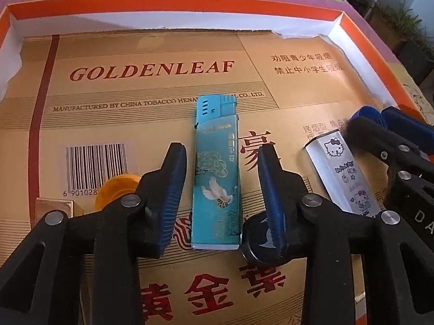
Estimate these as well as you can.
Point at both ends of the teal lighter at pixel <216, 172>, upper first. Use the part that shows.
<215, 94> and <217, 249>
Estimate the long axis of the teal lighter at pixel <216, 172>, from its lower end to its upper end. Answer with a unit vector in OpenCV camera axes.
x=-0.01, y=-0.94, z=0.35
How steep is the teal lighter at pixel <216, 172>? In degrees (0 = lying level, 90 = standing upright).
5 degrees
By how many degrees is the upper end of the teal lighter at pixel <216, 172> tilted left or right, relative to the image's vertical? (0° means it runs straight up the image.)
0 degrees
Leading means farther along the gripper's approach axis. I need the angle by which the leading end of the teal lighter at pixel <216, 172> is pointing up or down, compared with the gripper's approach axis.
37 degrees up
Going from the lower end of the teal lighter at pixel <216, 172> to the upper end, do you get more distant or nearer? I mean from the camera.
more distant
